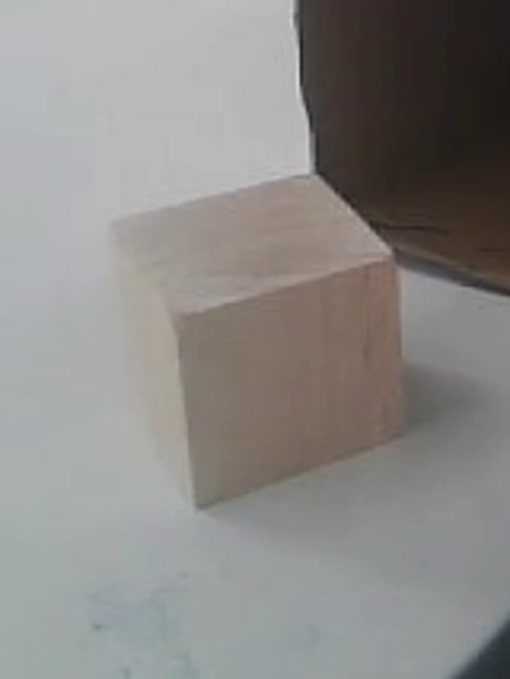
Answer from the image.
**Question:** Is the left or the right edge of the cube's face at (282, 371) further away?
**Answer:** right

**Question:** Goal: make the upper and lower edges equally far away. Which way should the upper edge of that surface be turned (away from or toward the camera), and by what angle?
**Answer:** turn it 30 deg away from the camera

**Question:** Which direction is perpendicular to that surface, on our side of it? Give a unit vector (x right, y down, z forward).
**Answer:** [0.33, 0.46, -0.83]

